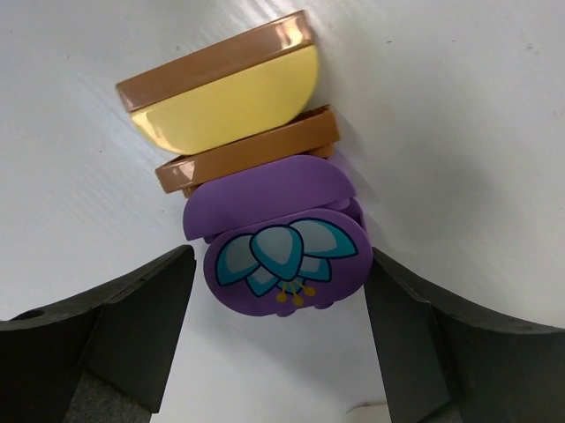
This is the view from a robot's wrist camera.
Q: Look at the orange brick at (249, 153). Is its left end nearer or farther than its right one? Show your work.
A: Ends: left (160, 183); right (336, 124)
Axis, right to left (right, down, forward): (-0.94, 0.28, 0.20)
Result: Farther
